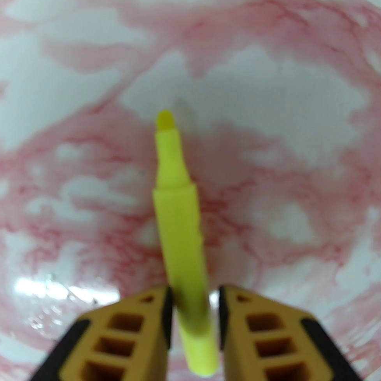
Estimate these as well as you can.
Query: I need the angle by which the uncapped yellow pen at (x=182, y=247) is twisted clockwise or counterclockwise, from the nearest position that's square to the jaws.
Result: 7 deg counterclockwise.
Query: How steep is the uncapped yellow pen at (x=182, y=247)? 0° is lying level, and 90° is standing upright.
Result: 3 deg.
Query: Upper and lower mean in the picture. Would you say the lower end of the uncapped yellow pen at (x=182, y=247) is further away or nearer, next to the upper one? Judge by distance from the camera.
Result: Further away.
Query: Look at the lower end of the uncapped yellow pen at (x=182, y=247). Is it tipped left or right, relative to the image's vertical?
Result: Right.
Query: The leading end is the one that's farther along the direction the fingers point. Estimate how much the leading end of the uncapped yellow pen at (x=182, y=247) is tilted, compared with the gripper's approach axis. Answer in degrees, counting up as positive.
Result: 67
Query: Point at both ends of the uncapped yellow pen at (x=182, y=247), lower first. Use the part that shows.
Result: (x=205, y=376) and (x=164, y=110)
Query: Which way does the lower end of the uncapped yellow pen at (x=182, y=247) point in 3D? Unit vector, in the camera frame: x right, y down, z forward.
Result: x=0.13, y=0.98, z=0.14
